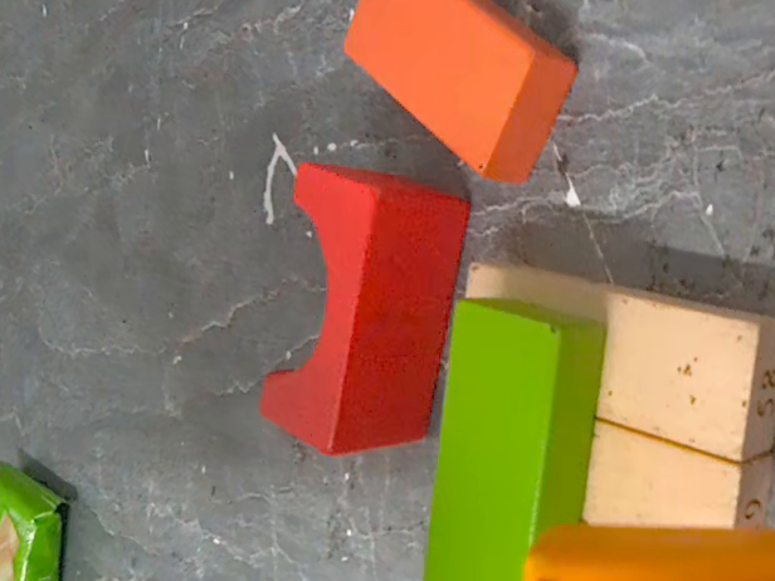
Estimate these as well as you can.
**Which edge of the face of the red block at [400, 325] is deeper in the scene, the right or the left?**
right

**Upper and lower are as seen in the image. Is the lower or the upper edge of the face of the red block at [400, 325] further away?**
lower

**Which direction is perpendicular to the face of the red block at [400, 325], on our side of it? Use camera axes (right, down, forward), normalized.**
[0.59, 0.29, -0.75]

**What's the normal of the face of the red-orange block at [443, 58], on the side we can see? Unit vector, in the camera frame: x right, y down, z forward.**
[-0.78, 0.01, -0.62]

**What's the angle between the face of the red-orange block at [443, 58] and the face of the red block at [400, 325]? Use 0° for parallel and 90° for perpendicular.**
89°

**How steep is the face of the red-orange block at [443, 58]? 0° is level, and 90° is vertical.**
1°

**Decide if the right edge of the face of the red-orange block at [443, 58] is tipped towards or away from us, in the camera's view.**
towards

